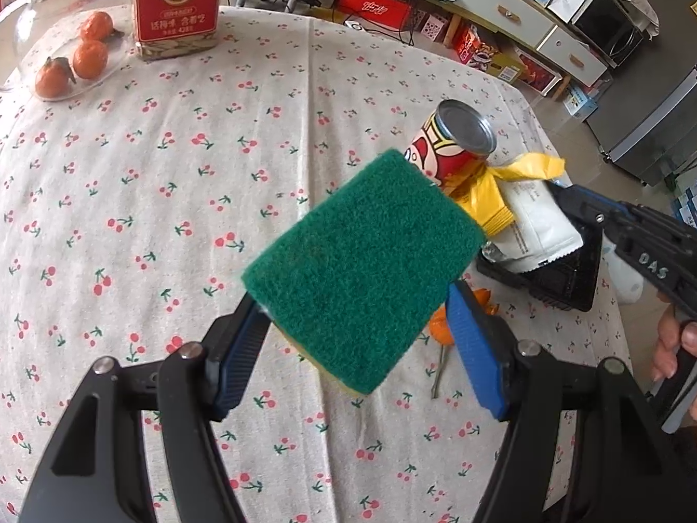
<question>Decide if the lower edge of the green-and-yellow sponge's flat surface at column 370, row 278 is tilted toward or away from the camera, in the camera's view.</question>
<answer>toward</answer>
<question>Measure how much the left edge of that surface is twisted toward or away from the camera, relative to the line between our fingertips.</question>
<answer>toward by 15 degrees</answer>
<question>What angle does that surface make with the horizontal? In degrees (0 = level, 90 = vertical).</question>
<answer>5 degrees</answer>
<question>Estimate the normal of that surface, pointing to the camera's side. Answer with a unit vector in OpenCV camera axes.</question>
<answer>(0.25, -0.31, -0.92)</answer>
